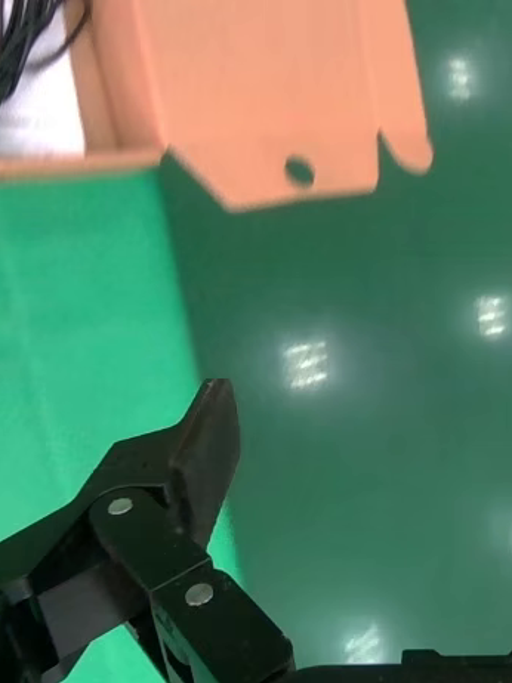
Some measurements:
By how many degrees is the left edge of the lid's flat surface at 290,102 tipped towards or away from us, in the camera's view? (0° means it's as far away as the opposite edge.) 43° towards.
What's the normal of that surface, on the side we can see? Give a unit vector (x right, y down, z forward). x=0.64, y=0.31, z=-0.70
